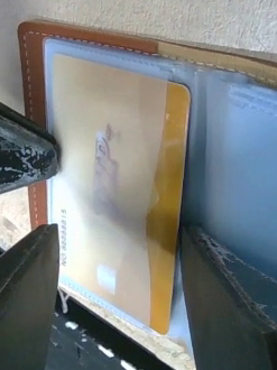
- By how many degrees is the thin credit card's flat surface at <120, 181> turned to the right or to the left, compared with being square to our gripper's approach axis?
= 40 degrees to the left
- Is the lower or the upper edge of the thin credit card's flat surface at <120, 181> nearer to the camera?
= the upper edge
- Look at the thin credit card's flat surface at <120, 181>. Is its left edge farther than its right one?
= yes
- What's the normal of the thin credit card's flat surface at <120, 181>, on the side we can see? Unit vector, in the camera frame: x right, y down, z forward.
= x=-0.59, y=0.35, z=-0.73
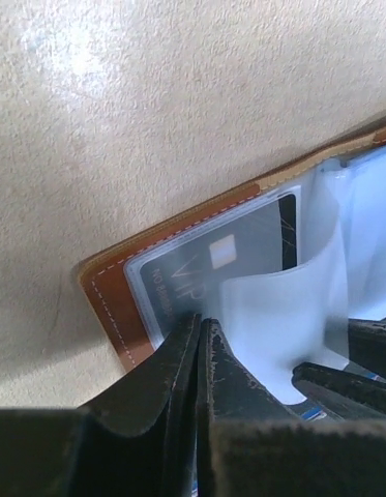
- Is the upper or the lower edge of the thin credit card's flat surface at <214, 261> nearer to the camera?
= the upper edge
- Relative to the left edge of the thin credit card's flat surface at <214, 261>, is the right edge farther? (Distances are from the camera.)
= yes
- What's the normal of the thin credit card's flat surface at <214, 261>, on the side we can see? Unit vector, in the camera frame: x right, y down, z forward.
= x=0.45, y=0.54, z=-0.71
